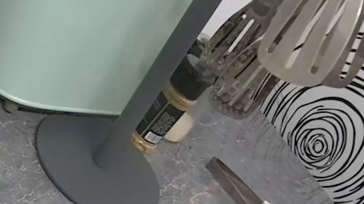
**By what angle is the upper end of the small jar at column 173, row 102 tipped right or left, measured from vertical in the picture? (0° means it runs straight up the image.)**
39 deg right

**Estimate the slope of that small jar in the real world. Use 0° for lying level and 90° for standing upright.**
85 deg

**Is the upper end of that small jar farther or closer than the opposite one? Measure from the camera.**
closer

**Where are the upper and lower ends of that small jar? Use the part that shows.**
column 213, row 54 and column 136, row 147

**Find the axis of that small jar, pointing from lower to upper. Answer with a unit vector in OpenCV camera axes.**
[0.60, -0.67, -0.43]

